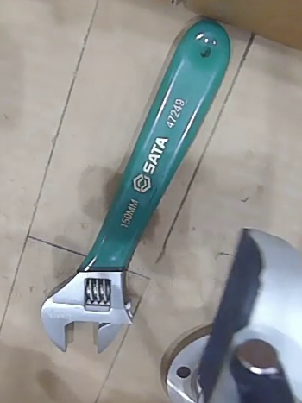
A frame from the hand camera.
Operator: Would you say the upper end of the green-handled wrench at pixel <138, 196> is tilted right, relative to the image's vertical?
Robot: Yes.
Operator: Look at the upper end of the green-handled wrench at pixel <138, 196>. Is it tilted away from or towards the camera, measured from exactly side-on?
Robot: Towards.
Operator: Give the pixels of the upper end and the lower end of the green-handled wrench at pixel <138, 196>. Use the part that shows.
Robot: <215, 22> and <68, 353>
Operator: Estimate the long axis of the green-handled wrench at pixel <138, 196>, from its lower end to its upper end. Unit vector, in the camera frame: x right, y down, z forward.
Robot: (0.41, -0.89, -0.18)
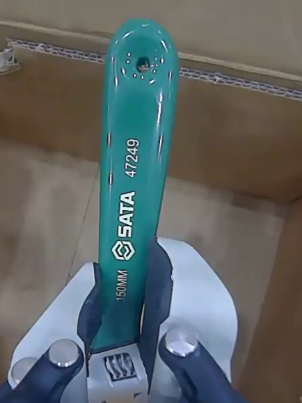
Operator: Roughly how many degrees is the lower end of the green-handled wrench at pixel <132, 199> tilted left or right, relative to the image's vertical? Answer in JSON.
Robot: {"direction": "left", "degrees": 6}
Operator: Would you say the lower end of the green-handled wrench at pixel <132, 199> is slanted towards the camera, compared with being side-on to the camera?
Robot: No.
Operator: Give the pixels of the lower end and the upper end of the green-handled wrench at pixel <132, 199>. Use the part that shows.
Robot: <115, 353> and <150, 20>
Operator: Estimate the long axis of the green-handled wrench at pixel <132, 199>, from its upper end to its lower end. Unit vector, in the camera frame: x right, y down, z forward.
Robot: (-0.12, 0.98, 0.16)
